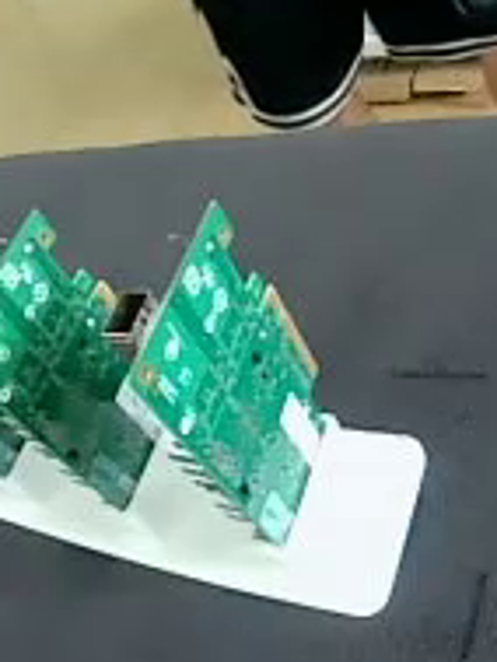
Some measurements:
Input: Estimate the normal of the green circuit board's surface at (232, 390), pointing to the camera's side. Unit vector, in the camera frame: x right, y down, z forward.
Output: x=0.87, y=0.05, z=-0.50
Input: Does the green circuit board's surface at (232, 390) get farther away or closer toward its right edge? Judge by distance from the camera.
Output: farther away
